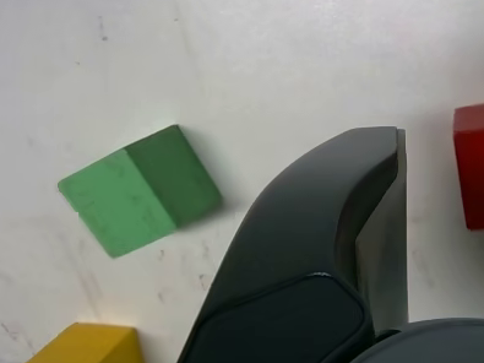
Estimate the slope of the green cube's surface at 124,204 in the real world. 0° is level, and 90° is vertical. 2°
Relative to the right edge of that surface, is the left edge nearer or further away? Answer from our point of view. further away
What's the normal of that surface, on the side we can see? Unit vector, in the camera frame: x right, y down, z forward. (-0.37, 0.34, -0.86)
